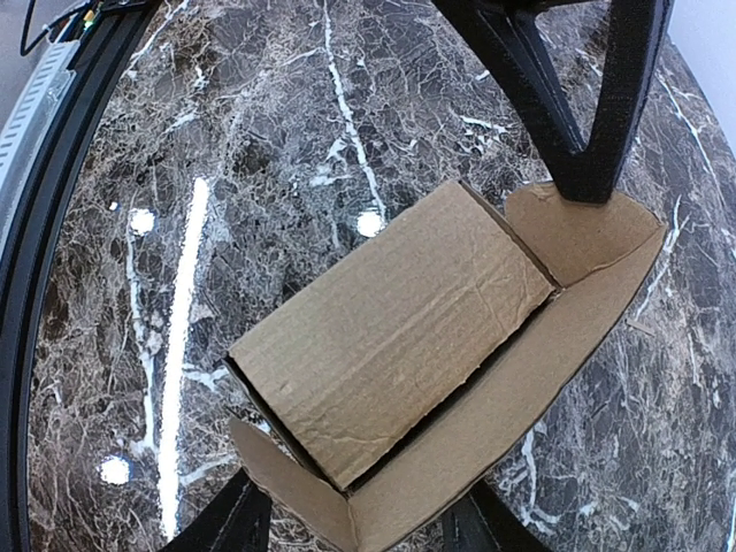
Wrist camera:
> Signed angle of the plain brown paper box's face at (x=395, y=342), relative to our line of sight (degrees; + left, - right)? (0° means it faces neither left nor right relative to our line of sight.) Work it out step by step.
Normal (right, down, forward): x=0.08, y=-0.28, z=-0.96
Result: -8
